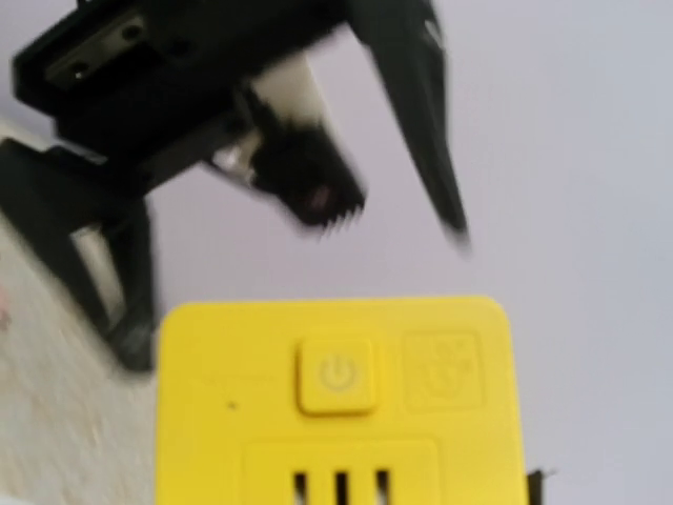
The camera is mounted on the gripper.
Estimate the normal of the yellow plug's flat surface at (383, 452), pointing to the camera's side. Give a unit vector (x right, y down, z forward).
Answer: (-0.01, -0.39, -0.92)
